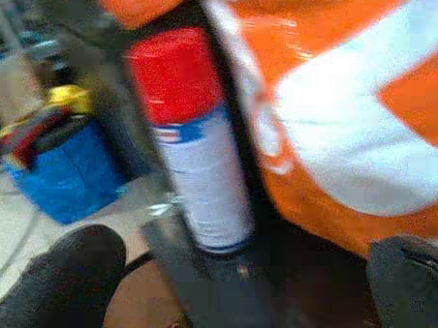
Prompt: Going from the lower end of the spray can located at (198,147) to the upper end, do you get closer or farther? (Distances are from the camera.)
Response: closer

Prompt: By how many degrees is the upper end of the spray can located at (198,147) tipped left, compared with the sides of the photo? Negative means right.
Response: 17

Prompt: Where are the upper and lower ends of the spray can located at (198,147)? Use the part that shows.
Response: (162,32) and (230,252)

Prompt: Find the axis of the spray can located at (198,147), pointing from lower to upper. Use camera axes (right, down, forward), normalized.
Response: [-0.22, -0.78, -0.59]

